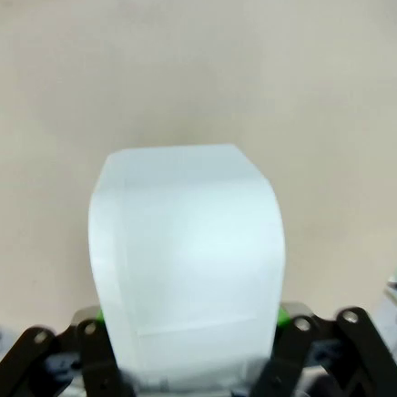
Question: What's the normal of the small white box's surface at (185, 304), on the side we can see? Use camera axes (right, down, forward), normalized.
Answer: [0.20, 0.24, -0.95]

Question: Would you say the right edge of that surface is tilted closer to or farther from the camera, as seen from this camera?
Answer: Farther

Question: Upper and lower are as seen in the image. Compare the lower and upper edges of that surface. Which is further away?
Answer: Lower

